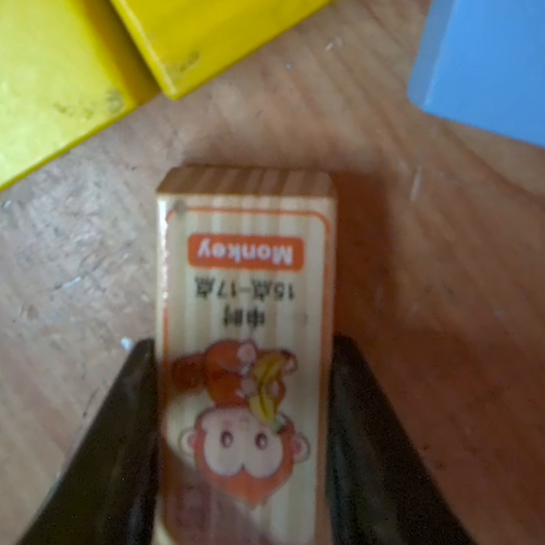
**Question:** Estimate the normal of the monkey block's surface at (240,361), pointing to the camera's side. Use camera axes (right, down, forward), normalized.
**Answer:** [-0.02, 0.39, -0.92]

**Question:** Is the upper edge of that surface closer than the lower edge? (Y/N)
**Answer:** Y

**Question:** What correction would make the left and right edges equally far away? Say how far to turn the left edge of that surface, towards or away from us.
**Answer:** turn it 5 deg towards us

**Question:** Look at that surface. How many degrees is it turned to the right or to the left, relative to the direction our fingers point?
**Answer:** 4 deg to the left

